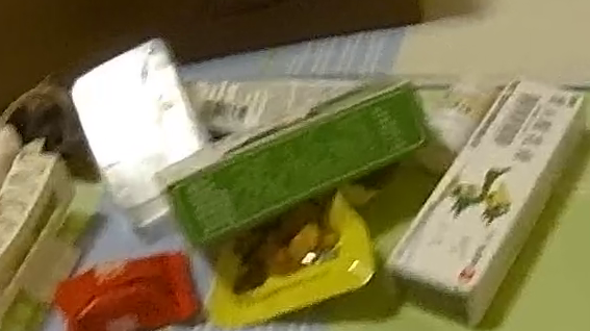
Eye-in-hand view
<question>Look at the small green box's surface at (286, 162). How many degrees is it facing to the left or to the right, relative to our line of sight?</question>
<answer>right by 14°</answer>
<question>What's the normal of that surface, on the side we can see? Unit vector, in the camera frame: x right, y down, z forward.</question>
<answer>(0.24, 0.08, -0.97)</answer>
